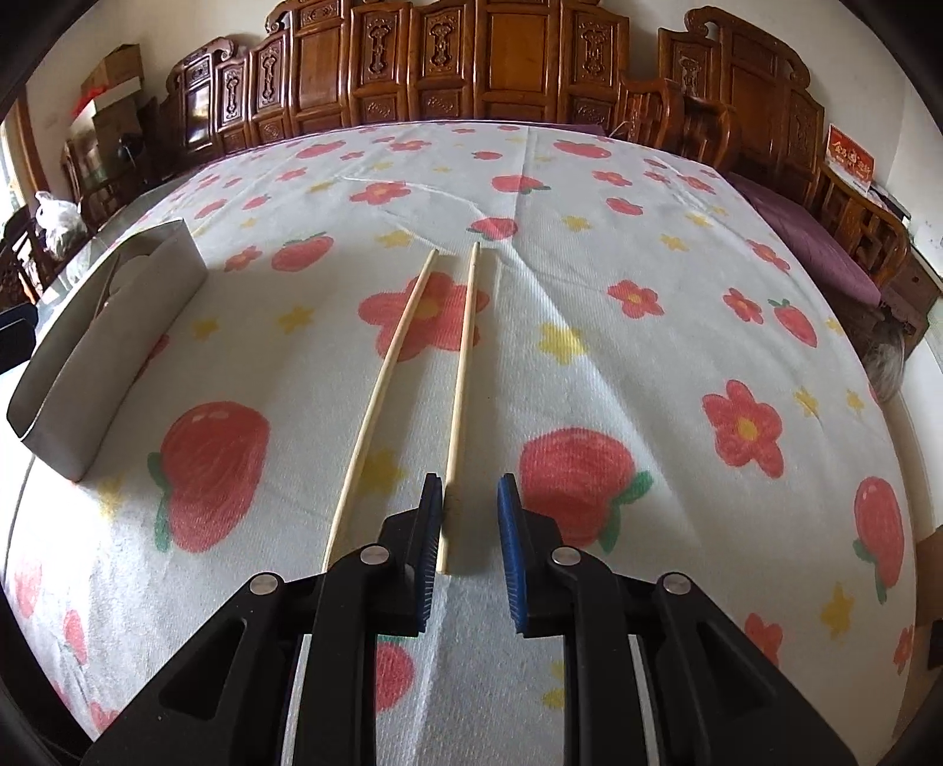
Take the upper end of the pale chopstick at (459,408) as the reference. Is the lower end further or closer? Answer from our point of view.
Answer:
closer
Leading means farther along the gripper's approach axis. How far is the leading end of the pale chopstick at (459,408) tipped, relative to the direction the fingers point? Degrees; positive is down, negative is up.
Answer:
-42
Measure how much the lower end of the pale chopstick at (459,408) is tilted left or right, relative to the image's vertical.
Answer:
left by 6 deg
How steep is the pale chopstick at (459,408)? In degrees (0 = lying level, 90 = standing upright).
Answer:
1 deg
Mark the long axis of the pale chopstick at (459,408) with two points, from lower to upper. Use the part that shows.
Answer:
(443,573) and (476,242)
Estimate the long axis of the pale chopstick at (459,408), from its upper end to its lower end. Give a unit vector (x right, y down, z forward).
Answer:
x=-0.07, y=0.81, z=-0.58
